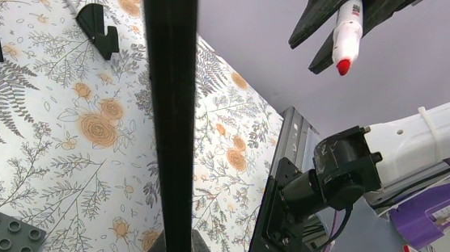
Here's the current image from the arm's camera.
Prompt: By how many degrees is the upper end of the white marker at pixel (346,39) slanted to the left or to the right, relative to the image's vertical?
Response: Right by 6 degrees

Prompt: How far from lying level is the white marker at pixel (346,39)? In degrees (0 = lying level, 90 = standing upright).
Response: 6 degrees

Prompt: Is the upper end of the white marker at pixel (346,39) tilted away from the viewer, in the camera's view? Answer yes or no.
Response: Yes

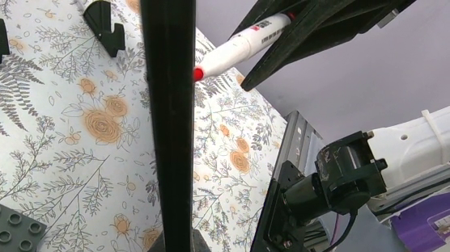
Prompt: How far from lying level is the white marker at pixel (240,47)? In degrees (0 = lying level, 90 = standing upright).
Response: 10 degrees

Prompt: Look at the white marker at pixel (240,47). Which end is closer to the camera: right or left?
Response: Left

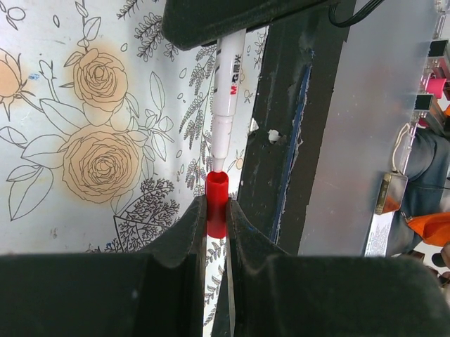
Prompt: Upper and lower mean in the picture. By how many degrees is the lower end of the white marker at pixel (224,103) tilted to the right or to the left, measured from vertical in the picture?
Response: Left by 6 degrees

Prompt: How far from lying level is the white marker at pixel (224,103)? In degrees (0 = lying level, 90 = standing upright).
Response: 17 degrees

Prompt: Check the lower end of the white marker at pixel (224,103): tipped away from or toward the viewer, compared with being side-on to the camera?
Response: Away

